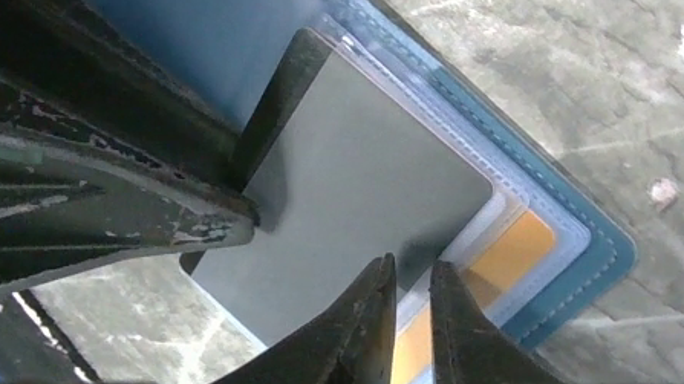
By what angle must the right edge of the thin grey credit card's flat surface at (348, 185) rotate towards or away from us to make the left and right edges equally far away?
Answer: turn it 32 degrees away from us
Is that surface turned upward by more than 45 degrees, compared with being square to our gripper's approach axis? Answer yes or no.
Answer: no
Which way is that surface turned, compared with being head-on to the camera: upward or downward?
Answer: down
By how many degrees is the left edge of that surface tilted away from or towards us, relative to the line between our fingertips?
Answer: 23 degrees away
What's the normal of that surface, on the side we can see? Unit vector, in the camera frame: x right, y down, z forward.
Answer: x=-0.51, y=0.34, z=-0.79
